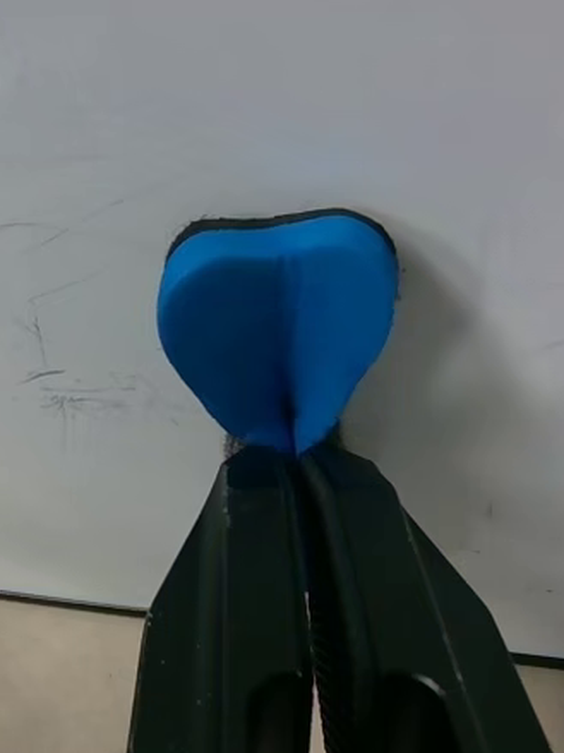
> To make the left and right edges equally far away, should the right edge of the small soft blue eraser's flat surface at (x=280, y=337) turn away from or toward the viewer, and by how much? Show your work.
Normal (right, down, forward): x=0.01, y=0.44, z=-0.90
Result: turn it 1° toward the viewer
